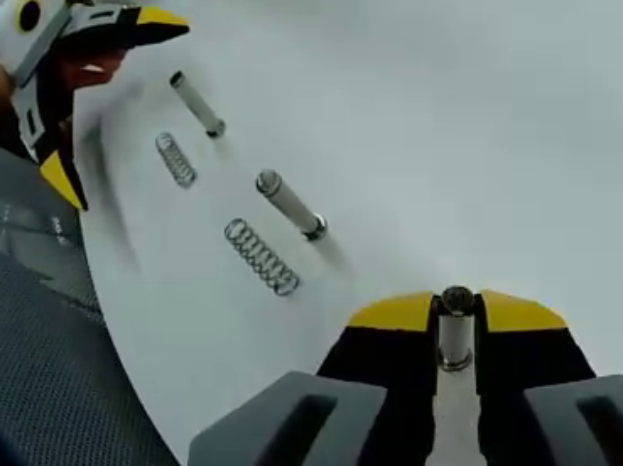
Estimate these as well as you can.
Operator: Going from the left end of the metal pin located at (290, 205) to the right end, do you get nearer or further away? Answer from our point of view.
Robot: Further away.
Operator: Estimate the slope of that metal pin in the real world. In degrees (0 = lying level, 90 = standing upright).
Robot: 88 degrees.
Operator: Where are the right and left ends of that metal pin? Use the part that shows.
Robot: (322, 236) and (259, 174)
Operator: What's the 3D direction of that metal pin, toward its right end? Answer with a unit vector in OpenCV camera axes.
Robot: x=0.38, y=0.33, z=0.87
